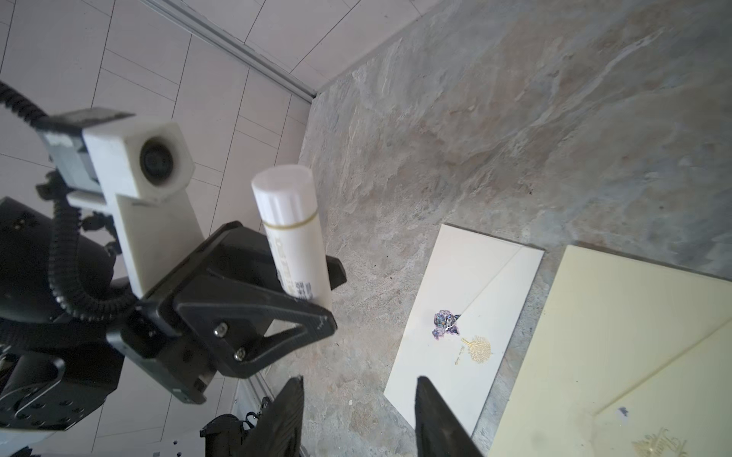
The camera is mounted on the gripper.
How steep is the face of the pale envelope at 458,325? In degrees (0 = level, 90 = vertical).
2°
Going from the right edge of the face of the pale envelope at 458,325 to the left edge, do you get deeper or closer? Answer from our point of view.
deeper
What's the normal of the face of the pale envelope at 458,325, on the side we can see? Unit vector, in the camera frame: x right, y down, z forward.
x=-0.73, y=-0.22, z=-0.64
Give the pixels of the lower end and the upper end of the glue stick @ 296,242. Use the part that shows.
315,315 and 276,166
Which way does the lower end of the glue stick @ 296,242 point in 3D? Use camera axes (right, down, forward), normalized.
x=0.06, y=0.83, z=0.55
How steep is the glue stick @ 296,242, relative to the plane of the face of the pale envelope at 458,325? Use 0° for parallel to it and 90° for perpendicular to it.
36°
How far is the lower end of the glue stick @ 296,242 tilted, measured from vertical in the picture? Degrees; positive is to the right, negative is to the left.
14
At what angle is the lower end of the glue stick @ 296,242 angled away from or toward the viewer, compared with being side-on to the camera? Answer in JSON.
{"direction": "away", "degrees": 36}
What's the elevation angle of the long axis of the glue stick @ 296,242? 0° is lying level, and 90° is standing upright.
36°
